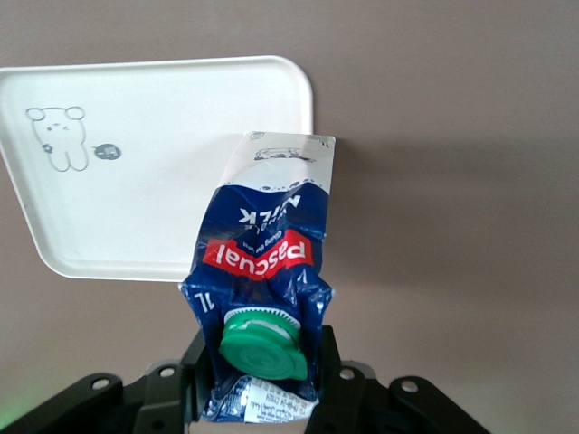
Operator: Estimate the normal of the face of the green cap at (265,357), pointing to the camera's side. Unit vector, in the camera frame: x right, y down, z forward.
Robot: [-0.15, 0.57, -0.81]
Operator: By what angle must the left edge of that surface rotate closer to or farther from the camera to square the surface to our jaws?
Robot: Turn it closer to the camera by 9 degrees.
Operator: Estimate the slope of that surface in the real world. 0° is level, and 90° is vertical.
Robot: 12 degrees.
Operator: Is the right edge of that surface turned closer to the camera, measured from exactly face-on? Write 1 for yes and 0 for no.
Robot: 1
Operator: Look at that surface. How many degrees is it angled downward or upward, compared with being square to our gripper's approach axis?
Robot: Downward by 29 degrees.
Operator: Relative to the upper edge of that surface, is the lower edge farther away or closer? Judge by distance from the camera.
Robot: Farther away.
